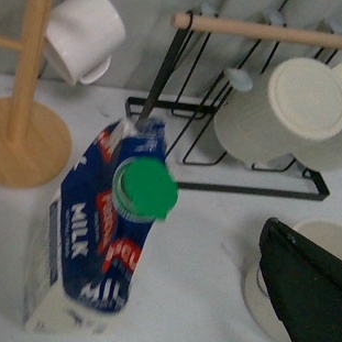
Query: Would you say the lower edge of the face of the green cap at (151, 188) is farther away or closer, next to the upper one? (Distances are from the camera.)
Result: Closer
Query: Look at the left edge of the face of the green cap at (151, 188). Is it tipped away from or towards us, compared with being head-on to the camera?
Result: Towards us
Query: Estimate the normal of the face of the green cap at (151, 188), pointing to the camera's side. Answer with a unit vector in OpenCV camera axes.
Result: x=0.45, y=-0.51, z=-0.73
